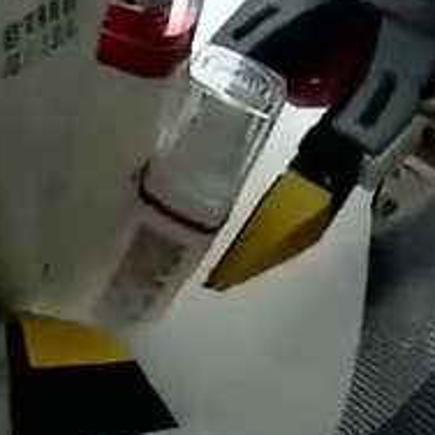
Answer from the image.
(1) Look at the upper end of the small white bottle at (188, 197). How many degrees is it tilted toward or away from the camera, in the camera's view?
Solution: Toward the camera by 37°.
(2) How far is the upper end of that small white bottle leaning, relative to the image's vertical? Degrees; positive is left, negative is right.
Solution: -27
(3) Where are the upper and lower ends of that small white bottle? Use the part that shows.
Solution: (249, 58) and (112, 328)
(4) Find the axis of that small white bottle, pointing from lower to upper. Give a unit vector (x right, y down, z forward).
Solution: (0.41, -0.72, -0.56)
